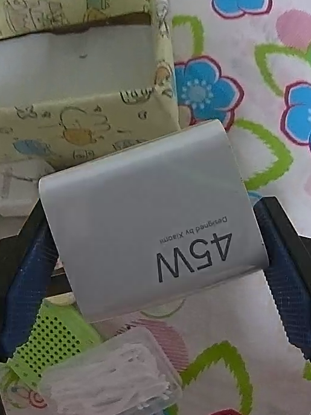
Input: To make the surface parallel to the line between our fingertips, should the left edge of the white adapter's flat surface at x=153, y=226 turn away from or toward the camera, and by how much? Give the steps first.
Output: Normal (right, down, forward): [-0.04, 0.06, -1.00]
Line between the fingertips: [1.00, 0.00, -0.01]
Result: turn it toward the camera by 2 degrees
